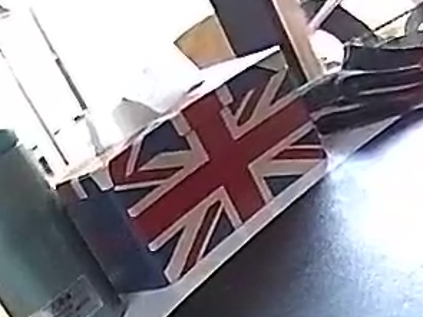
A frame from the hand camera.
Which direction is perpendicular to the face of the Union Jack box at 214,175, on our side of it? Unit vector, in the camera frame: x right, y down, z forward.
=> (0.57, -0.11, -0.81)
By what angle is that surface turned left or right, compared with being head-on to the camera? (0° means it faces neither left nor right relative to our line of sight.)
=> 35° right.
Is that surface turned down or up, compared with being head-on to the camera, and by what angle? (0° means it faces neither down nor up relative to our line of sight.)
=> 7° up.
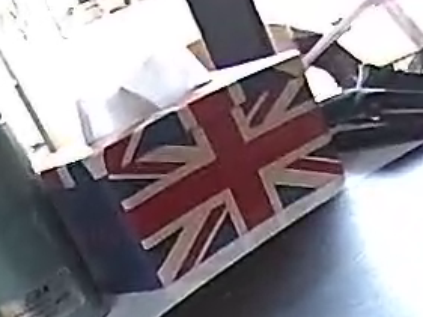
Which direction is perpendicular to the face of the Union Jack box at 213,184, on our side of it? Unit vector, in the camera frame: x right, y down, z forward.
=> (0.61, -0.11, -0.79)
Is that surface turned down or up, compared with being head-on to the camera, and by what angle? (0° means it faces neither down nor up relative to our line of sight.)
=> 6° up.
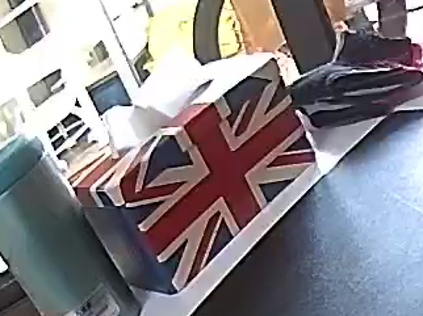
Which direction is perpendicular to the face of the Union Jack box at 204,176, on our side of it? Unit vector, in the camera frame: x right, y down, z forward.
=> (0.53, 0.02, -0.85)
